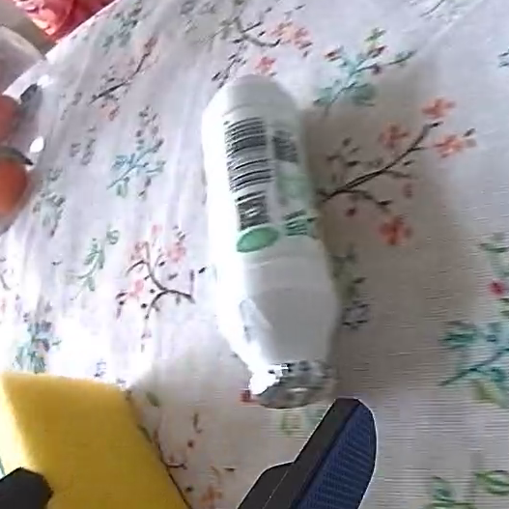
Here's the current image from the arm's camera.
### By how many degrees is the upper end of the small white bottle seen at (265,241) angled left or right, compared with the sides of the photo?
7 degrees left

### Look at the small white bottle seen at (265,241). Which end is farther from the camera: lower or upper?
the upper end

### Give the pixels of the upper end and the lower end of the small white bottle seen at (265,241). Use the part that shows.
(252,74) and (293,407)

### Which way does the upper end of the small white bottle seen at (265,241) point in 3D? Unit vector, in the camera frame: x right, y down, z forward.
(-0.11, -0.88, 0.46)

